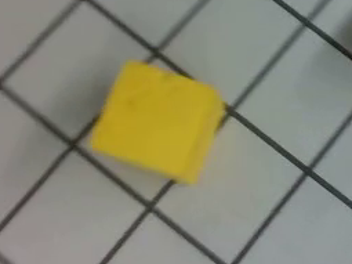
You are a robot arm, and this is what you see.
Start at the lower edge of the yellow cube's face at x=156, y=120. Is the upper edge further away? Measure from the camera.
yep
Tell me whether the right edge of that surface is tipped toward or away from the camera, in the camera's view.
toward
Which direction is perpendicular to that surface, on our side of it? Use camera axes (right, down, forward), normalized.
x=-0.19, y=-0.22, z=-0.96
